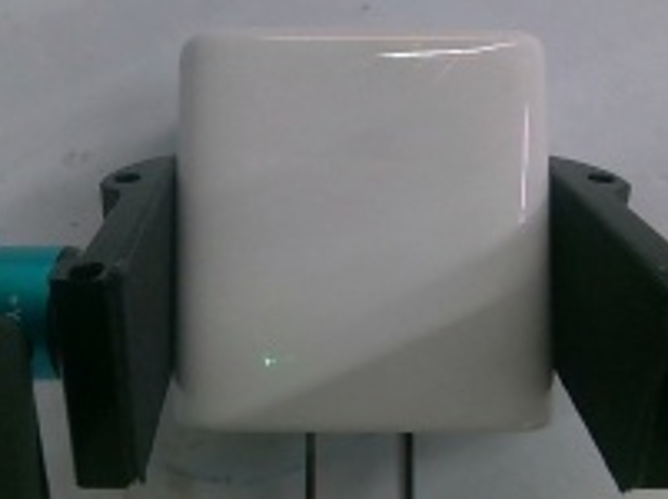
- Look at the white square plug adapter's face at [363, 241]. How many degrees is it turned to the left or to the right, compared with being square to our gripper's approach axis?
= Left by 2°
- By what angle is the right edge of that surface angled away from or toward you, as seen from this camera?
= Away by 4°
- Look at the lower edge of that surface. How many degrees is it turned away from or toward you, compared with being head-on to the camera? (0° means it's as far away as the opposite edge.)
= Toward by 1°
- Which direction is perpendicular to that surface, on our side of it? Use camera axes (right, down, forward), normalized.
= [0.02, -0.01, -1.00]
